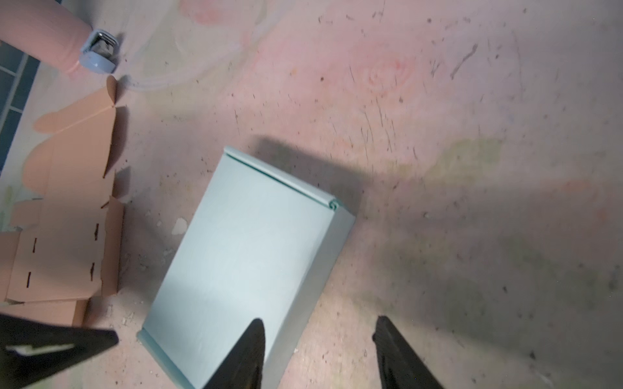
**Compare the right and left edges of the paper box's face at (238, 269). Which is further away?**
the left edge

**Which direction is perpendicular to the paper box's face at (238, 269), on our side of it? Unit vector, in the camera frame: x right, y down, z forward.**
[-0.35, -0.22, -0.91]

